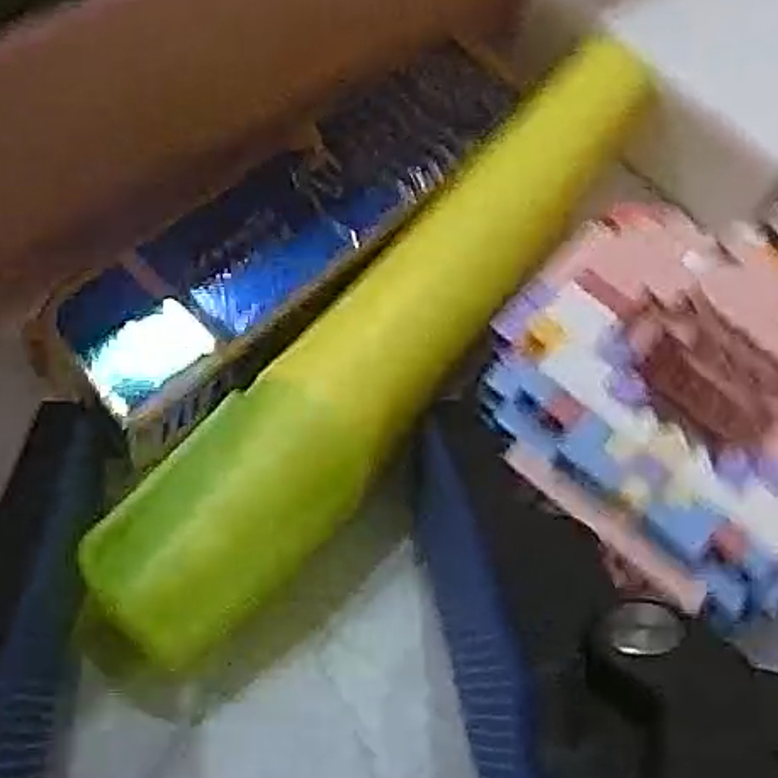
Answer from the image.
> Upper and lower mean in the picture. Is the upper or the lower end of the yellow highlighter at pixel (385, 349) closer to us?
The lower end.
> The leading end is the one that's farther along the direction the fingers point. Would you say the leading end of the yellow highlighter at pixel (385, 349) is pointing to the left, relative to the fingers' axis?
No.
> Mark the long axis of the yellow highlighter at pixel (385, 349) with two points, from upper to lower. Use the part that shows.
(634, 53) and (120, 630)
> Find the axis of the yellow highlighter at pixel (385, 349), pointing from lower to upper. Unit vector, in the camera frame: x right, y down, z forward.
(0.59, -0.68, 0.43)
